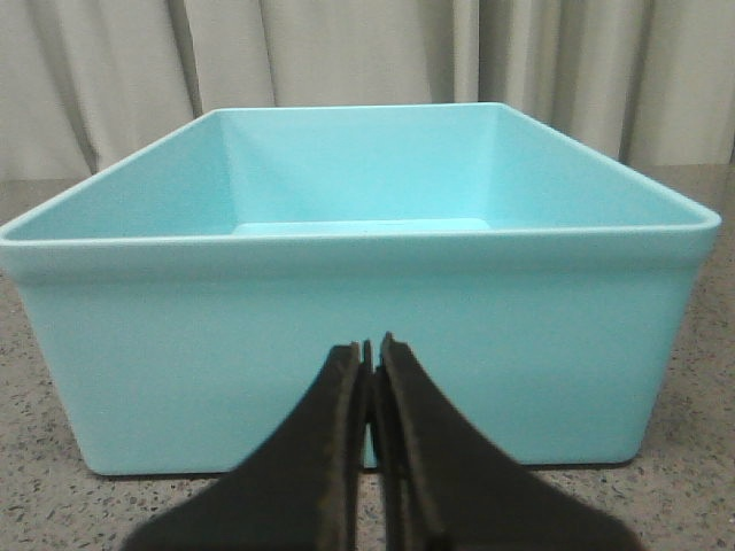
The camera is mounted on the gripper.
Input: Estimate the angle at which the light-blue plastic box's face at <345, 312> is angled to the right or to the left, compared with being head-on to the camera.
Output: 2° to the left
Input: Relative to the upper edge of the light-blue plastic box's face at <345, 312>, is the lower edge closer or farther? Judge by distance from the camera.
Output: Farther
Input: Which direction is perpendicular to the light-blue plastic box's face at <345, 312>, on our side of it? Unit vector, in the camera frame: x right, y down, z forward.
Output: [0.00, 0.48, -0.88]
